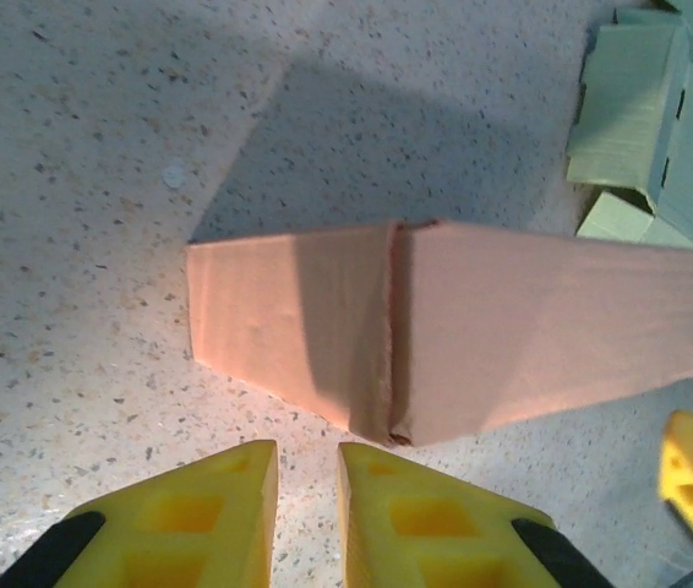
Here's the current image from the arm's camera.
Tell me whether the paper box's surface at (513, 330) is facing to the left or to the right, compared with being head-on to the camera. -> To the right.
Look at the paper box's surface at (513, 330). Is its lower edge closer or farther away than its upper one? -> Farther away.
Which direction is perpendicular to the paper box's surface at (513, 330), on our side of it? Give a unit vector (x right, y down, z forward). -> x=0.62, y=0.07, z=-0.78
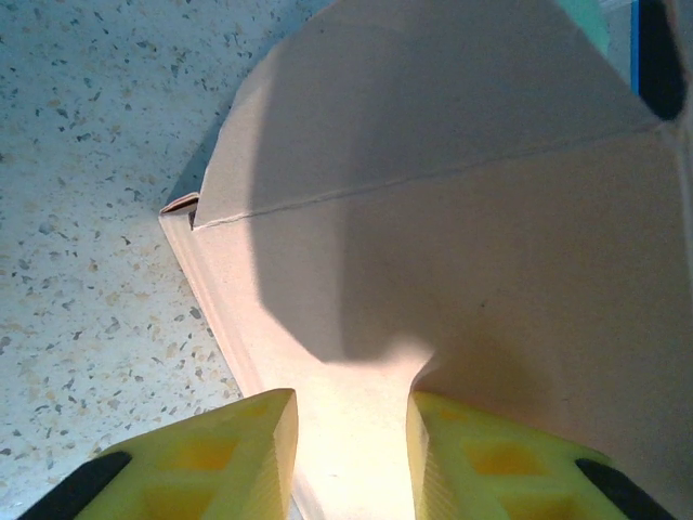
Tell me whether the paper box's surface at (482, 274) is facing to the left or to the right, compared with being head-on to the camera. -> To the left.
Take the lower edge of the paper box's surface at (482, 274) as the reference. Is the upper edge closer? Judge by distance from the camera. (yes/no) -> Yes.
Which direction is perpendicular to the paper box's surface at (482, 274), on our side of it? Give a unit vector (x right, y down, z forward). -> x=-0.56, y=0.39, z=-0.73
